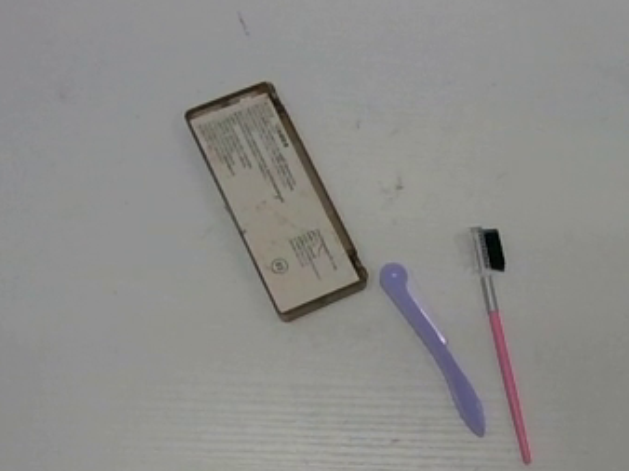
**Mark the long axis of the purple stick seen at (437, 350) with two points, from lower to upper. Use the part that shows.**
(488, 433) and (385, 265)

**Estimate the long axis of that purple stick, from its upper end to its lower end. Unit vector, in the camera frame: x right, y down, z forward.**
[0.47, 0.79, -0.38]

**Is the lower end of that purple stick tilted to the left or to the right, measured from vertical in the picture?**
right

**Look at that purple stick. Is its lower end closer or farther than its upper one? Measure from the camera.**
closer

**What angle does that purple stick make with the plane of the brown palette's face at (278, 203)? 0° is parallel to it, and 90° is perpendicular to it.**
1 degree

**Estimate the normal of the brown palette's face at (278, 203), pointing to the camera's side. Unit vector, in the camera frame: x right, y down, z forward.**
[-0.08, -0.41, -0.91]

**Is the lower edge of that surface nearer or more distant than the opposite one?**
nearer

